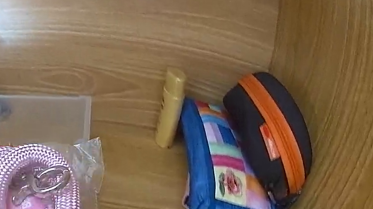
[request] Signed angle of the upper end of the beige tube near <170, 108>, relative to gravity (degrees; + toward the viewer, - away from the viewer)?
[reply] 0
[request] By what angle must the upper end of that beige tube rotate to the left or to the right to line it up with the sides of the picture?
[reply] turn it 11° to the left
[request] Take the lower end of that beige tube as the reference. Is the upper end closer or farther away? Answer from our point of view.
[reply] closer
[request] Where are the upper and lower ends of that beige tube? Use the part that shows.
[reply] <177, 68> and <162, 147>
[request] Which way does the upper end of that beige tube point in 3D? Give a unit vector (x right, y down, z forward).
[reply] (0.23, -0.89, -0.39)
